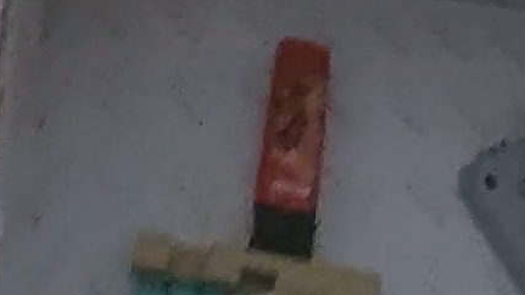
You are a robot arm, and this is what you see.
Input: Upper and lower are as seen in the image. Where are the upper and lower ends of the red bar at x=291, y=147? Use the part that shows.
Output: x=302, y=38 and x=280, y=257
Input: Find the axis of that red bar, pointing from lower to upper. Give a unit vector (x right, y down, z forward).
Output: x=0.11, y=-0.86, z=0.50
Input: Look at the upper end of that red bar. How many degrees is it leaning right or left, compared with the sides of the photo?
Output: Right by 6 degrees
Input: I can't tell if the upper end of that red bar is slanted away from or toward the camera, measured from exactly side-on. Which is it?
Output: Away
